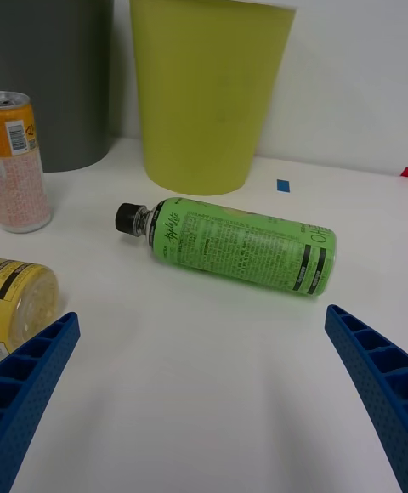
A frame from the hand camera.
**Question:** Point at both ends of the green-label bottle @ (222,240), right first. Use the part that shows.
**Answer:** (332,270) and (117,212)

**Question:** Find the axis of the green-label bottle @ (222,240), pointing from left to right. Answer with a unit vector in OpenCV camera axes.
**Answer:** (0.95, 0.26, -0.16)

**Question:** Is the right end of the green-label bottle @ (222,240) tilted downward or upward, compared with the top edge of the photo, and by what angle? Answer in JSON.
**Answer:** {"direction": "down", "degrees": 15}

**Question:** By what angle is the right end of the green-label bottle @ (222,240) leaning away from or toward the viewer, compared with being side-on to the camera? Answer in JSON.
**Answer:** {"direction": "toward", "degrees": 7}

